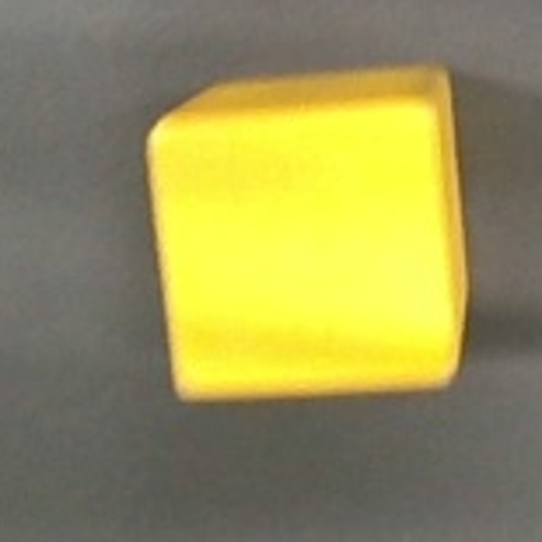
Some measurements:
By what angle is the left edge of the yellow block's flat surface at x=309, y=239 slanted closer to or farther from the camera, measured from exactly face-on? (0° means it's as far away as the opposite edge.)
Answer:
Farther from the camera by 8°
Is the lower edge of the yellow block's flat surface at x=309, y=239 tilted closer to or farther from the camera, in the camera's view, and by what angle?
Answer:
Farther from the camera by 14°
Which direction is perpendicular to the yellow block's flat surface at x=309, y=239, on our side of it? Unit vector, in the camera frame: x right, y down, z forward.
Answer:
[-0.16, 0.26, -0.95]
